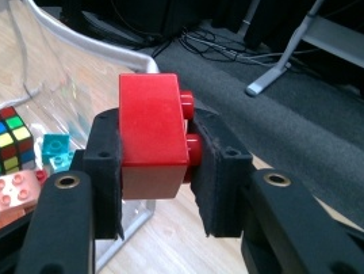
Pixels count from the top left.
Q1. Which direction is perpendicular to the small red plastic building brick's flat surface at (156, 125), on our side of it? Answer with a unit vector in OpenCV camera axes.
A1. x=0.13, y=-0.47, z=-0.87

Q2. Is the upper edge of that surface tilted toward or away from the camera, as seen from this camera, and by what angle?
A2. away by 31 degrees

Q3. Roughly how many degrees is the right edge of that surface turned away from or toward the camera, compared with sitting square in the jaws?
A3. toward by 1 degree

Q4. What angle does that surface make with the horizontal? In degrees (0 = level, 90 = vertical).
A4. 16 degrees

